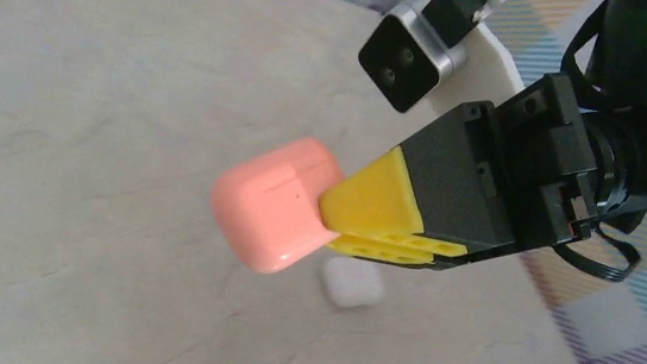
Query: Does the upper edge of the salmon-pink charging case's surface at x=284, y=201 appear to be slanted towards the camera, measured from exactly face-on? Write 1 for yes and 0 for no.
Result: 0
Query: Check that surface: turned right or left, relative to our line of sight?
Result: Right
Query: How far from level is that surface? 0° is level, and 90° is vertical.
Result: 20 degrees
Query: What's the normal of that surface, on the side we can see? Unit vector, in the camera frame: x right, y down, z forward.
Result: (0.50, -0.32, -0.81)
